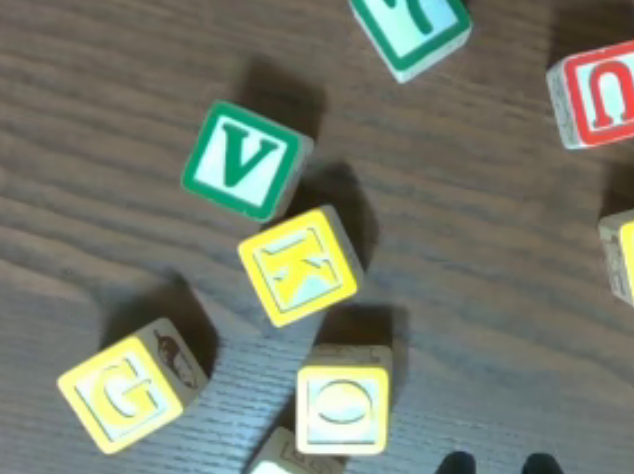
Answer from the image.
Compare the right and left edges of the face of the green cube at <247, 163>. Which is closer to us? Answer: The right edge
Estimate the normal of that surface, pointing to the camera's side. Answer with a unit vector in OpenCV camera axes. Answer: x=-0.13, y=0.09, z=-0.99
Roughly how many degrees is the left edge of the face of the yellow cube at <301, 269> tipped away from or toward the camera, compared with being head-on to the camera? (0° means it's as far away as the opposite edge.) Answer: 8 degrees away from the camera
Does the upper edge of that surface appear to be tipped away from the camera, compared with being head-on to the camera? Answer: No
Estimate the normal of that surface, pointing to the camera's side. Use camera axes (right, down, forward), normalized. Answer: x=-0.13, y=0.11, z=-0.99
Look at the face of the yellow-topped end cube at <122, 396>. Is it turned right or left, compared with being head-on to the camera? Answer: Left
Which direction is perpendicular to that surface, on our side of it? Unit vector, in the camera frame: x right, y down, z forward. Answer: x=-0.13, y=0.09, z=-0.99
